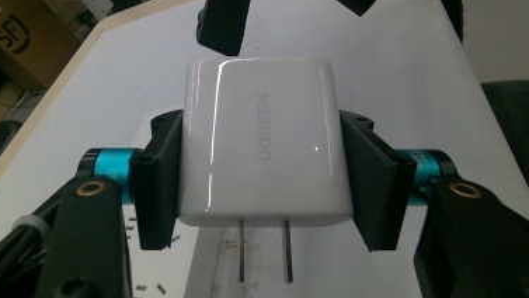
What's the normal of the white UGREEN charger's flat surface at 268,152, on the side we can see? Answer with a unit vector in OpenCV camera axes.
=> (0.02, -0.30, -0.95)
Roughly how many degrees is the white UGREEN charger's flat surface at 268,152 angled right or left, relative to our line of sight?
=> 2° right
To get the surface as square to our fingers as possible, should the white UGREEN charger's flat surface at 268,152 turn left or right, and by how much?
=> turn it 6° right
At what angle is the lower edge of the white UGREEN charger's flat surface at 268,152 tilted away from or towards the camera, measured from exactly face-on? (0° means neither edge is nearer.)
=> 17° towards
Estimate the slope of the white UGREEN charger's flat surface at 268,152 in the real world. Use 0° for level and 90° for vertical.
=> 28°
